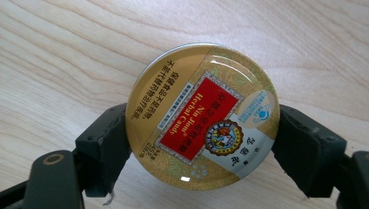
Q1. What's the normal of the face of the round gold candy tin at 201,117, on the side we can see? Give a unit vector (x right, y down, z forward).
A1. [-0.01, 0.21, -0.98]

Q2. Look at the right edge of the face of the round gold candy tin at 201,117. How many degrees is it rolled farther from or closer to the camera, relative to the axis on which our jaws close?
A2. closer by 1 degree

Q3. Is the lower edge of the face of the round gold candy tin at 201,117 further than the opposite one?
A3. yep

